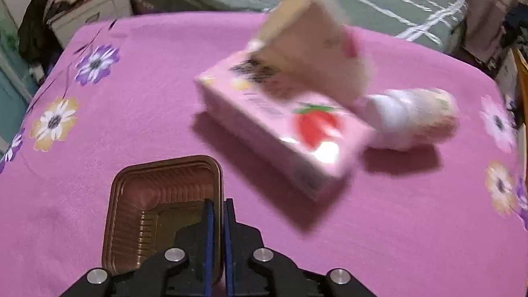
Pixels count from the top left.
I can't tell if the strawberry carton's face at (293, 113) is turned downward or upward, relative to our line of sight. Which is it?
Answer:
up
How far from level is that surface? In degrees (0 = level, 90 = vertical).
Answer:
3°
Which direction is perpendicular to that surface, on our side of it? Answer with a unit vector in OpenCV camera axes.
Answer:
[-0.02, -0.53, -0.85]
